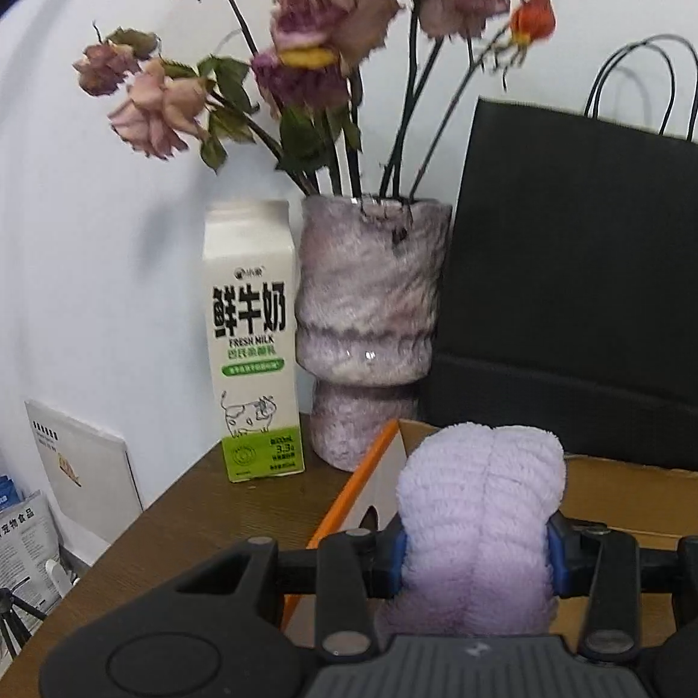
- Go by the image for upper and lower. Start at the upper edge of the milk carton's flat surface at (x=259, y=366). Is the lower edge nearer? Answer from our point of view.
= no
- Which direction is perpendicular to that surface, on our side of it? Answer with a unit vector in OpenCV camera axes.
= x=0.25, y=0.32, z=-0.92
